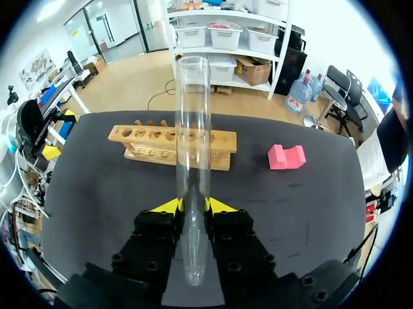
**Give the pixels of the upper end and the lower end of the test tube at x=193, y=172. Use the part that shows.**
x=193, y=56 and x=196, y=285

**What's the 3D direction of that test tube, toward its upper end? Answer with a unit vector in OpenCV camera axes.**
(-0.01, -1.00, 0.01)

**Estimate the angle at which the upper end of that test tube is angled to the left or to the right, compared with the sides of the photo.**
1 deg to the left

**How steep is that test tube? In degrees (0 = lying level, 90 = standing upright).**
26 deg

